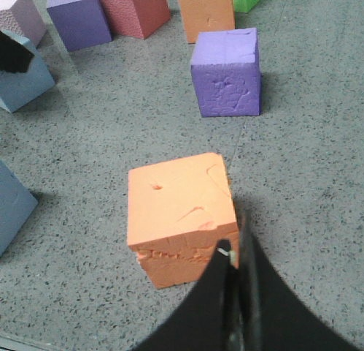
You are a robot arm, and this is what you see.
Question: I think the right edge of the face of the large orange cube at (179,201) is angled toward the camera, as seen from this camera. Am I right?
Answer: Yes.

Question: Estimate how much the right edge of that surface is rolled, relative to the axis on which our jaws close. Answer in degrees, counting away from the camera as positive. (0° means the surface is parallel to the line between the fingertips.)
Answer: -4

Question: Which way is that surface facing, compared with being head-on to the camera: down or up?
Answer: Up.

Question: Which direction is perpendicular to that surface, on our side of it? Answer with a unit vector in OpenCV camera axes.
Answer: x=-0.20, y=-0.65, z=-0.74

